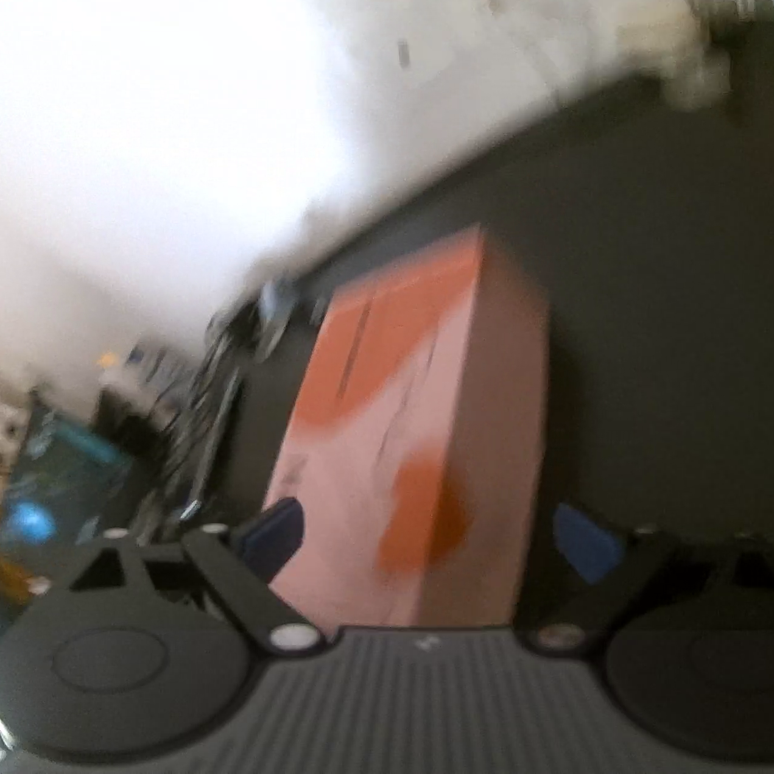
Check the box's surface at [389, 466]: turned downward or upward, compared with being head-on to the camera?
Up
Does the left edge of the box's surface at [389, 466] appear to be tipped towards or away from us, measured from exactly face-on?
Away
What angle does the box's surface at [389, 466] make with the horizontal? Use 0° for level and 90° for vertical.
2 degrees
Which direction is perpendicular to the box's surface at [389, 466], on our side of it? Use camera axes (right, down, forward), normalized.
x=-0.68, y=-0.43, z=-0.60
